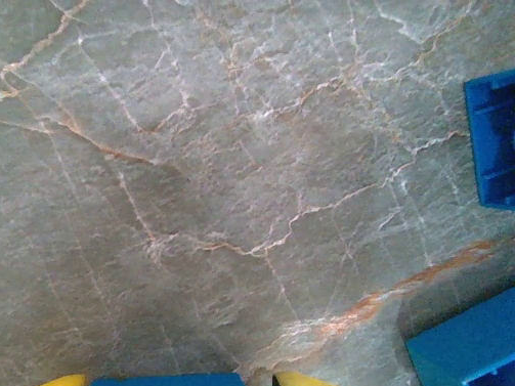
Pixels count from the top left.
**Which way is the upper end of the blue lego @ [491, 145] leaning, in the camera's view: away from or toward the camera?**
toward the camera

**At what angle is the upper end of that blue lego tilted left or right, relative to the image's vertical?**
8 deg left

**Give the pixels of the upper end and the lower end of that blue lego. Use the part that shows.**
[482, 76] and [501, 211]

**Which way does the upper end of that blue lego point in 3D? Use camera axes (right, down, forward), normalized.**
(-0.28, -0.94, -0.17)

